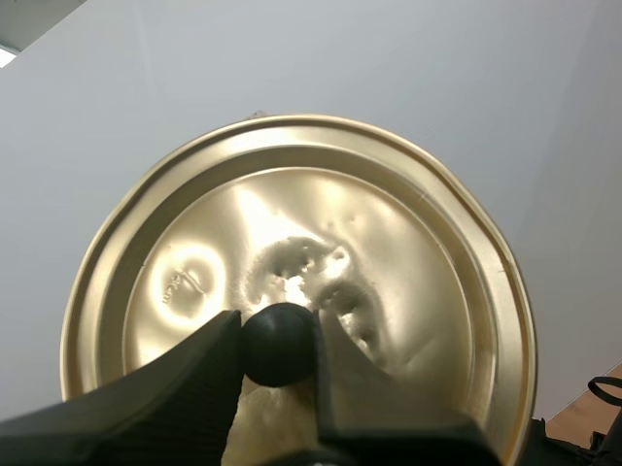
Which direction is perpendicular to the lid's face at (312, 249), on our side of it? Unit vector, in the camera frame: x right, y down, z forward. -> x=-0.06, y=-0.15, z=-0.99
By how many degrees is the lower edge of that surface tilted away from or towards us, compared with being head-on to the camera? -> 6° towards
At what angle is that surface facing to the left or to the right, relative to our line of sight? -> 3° left
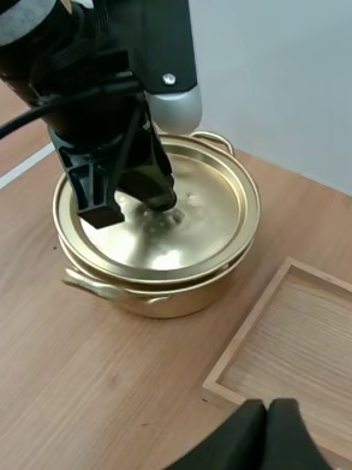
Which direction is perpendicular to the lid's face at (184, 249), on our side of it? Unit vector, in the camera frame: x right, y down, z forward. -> x=-0.08, y=-0.64, z=-0.76
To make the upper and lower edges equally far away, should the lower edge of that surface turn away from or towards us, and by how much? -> Turn it 38° away from us
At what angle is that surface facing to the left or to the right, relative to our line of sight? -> 5° left
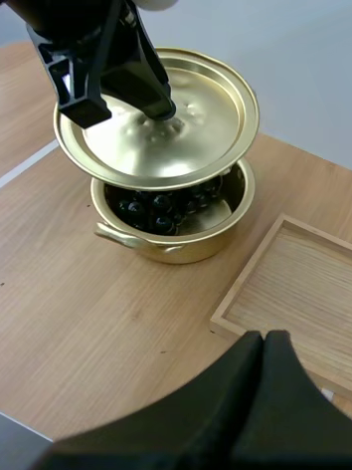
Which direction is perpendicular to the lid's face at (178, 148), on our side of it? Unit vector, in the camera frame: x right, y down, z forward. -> x=-0.09, y=-0.45, z=-0.89
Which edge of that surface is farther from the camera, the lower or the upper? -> Upper
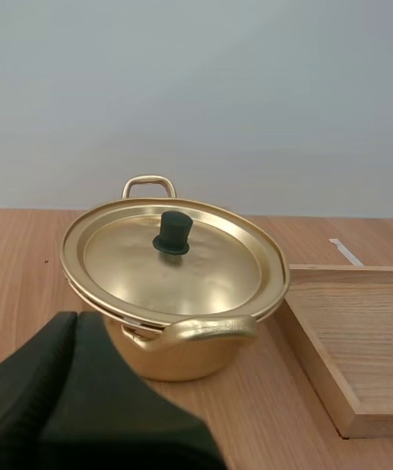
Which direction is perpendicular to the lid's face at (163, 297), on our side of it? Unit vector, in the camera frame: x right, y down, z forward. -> x=0.15, y=-0.86, z=-0.49
